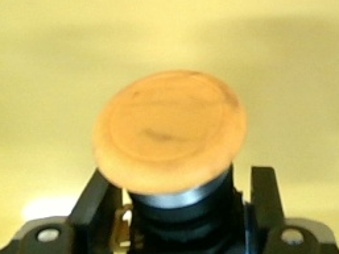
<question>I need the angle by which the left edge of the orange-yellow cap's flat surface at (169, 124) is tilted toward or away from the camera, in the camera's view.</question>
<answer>away by 7 deg</answer>
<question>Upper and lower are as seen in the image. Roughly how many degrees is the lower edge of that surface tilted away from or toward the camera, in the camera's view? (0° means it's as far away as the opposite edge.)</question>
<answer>toward by 42 deg</answer>
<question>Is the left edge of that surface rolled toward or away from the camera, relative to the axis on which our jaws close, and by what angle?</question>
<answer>away by 1 deg</answer>
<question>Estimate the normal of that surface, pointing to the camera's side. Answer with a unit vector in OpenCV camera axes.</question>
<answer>(-0.09, -0.66, -0.75)</answer>
